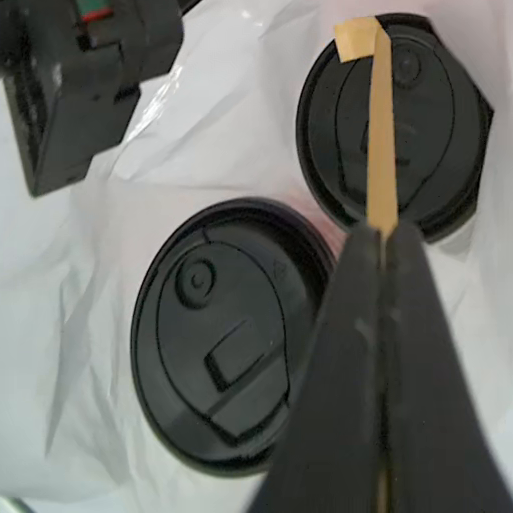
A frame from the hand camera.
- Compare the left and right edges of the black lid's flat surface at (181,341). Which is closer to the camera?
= Right.
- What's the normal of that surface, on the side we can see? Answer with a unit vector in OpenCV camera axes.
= [-0.36, 0.04, -0.93]
